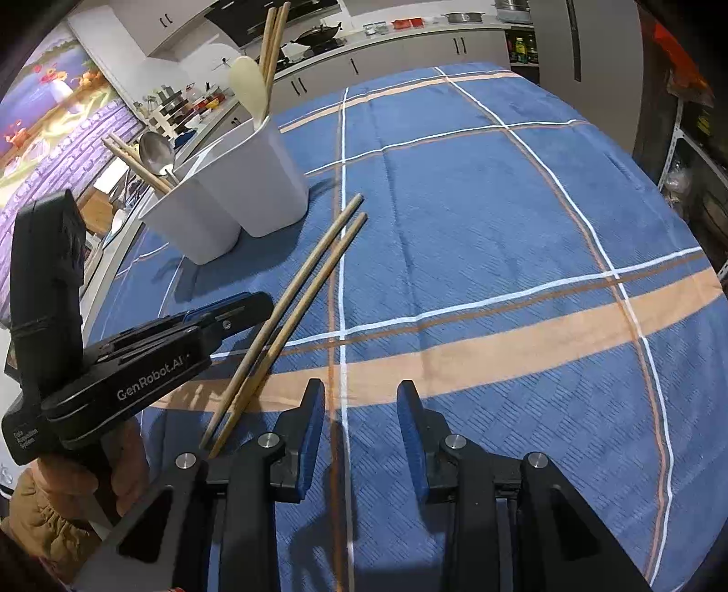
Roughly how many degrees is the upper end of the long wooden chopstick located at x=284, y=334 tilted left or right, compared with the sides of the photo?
right by 32°
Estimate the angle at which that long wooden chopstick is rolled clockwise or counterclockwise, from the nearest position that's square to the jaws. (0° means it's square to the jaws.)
clockwise by 34°
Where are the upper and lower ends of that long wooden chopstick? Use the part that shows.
x=366, y=213 and x=211, y=458
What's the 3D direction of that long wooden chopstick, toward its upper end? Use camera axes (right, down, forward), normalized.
[0.50, -0.81, 0.31]
